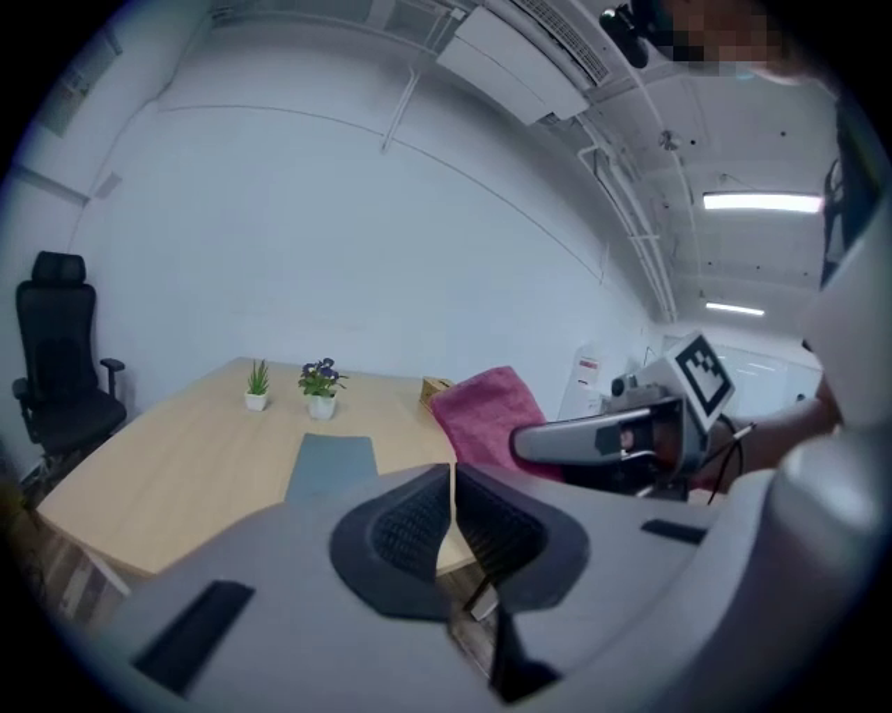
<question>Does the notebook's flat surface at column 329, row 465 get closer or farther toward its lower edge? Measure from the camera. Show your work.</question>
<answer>Normal (right, down, forward): (0.21, -0.97, -0.10)
Result: closer</answer>
